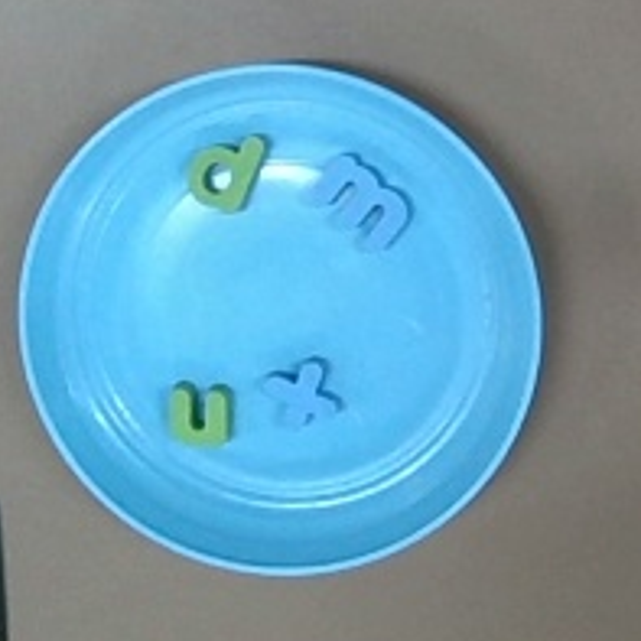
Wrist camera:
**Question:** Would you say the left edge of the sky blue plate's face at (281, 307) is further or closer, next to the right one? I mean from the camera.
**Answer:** further

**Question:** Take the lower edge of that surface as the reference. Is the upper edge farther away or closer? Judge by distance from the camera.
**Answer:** closer

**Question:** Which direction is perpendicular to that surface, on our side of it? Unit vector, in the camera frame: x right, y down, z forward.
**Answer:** [-0.13, 0.27, -0.95]

